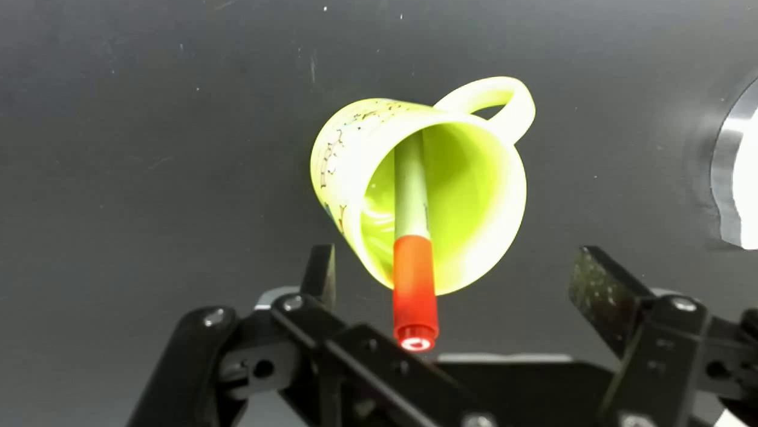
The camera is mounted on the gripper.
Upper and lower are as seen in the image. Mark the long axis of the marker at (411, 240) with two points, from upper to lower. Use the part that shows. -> (407, 132) and (416, 351)
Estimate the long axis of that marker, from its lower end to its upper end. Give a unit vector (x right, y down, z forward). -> [0.02, -0.75, 0.67]
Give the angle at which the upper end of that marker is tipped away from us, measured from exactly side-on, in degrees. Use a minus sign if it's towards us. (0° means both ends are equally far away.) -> 41
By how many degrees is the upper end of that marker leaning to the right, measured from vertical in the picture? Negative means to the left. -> -2
